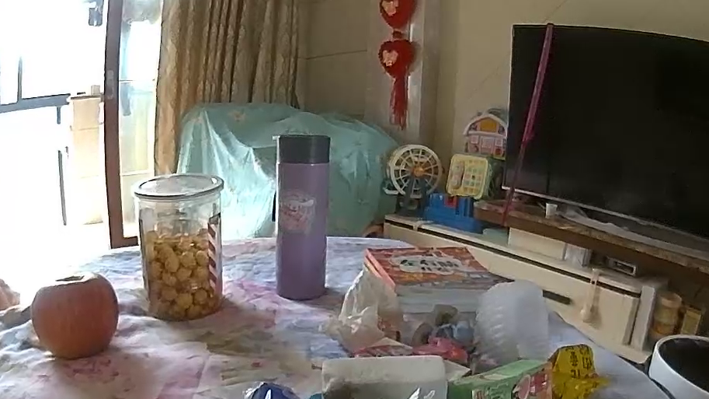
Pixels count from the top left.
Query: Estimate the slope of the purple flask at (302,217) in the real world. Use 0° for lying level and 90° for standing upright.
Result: 85 degrees
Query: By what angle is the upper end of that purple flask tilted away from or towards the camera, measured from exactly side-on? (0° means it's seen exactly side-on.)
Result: 8 degrees towards the camera
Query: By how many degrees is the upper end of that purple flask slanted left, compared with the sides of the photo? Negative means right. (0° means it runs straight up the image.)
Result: -1
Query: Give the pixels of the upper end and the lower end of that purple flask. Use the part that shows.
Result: (304,134) and (300,301)
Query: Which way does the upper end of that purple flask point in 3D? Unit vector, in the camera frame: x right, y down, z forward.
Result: [0.05, -0.99, -0.09]
